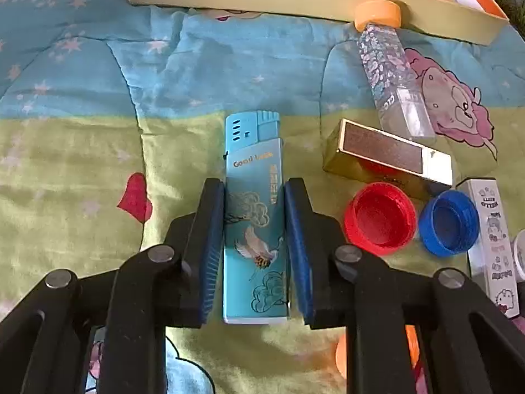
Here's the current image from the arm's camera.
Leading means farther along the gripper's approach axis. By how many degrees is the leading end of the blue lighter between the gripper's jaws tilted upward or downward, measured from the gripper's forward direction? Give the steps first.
Ends: upper [251, 111]; lower [258, 324]
Axis, lower to upper (right, down, forward): x=-0.04, y=-0.95, z=0.30
Fingers: x=-0.03, y=-0.52, z=0.85
Result: 41° upward
